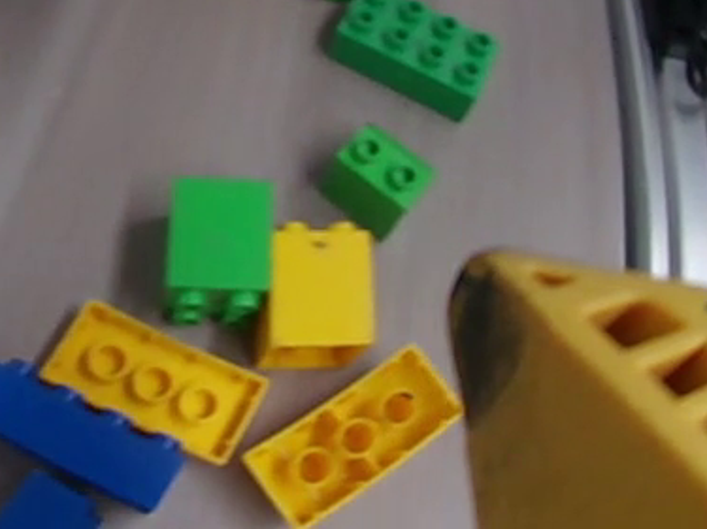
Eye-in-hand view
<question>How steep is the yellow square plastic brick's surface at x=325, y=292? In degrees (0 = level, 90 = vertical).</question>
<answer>0°</answer>
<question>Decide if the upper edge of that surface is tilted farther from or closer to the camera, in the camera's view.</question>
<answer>farther</answer>
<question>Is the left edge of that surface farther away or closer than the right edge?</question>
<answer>closer</answer>
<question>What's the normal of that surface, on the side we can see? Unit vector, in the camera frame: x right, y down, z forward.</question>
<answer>x=0.24, y=-0.34, z=-0.91</answer>
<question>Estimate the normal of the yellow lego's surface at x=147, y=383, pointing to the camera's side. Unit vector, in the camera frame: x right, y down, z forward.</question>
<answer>x=0.25, y=-0.34, z=-0.91</answer>
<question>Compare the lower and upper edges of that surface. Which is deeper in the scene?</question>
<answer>upper</answer>
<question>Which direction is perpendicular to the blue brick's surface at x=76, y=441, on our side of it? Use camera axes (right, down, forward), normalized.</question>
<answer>x=0.25, y=-0.37, z=-0.90</answer>
